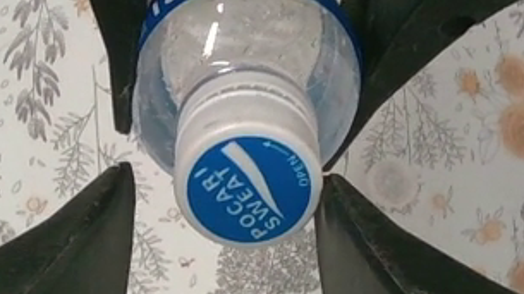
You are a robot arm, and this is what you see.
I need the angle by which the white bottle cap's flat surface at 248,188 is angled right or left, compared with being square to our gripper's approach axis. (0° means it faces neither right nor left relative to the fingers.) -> 1° right.
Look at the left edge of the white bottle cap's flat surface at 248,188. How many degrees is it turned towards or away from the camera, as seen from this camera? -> 3° towards.
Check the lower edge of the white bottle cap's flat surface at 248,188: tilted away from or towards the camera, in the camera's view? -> Away.
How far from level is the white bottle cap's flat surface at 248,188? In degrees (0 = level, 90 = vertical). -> 39°.
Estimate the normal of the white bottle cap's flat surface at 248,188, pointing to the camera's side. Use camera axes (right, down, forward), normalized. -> (0.06, 0.46, -0.89)
